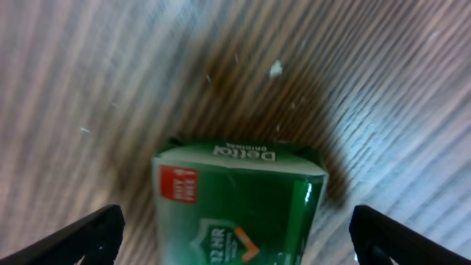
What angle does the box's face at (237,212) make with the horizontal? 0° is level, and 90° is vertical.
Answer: 6°.
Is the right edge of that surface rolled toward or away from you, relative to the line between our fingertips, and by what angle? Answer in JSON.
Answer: {"direction": "toward", "degrees": 5}
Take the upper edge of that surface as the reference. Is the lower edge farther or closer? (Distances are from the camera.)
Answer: Farther.
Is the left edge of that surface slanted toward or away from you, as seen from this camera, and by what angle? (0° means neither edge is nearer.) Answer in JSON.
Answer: {"direction": "away", "degrees": 5}
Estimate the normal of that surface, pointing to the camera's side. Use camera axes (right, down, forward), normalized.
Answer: (-0.08, 0.27, -0.96)
